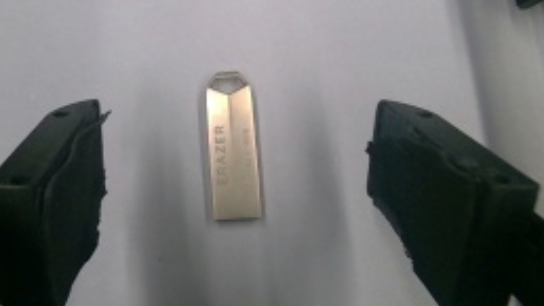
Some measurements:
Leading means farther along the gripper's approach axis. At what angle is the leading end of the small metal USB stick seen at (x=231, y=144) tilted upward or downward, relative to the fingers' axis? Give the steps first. Ends: upper (x=227, y=72); lower (x=236, y=219)
Axis, lower to upper (right, down, forward): x=-0.07, y=-1.00, z=0.06
Fingers: x=-0.15, y=-0.41, z=0.90
Result: Upward by 61 degrees.
